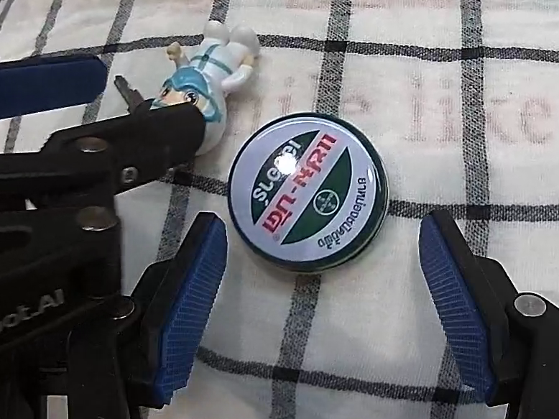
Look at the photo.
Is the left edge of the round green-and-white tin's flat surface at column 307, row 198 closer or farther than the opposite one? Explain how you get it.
Normal (right, down, forward): (-0.25, -0.17, -0.95)
Result: Farther.
